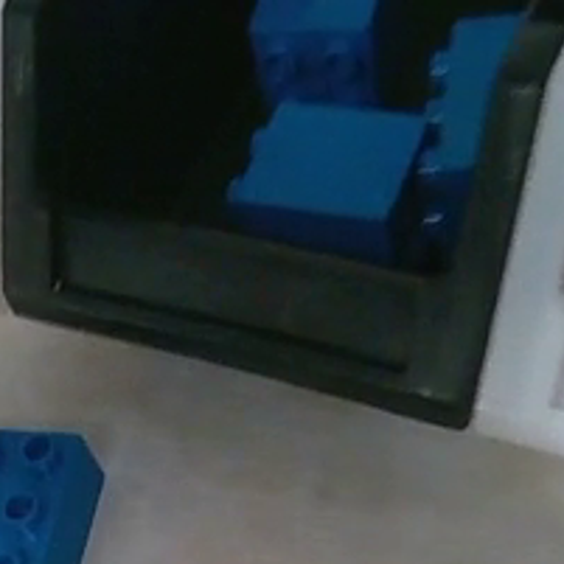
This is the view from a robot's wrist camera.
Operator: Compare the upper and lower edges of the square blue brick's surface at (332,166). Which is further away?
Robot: Upper.
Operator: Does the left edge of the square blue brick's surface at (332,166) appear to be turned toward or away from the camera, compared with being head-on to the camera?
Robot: Away.
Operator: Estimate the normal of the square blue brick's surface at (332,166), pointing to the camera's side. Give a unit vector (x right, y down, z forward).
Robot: x=-0.18, y=-0.64, z=-0.75
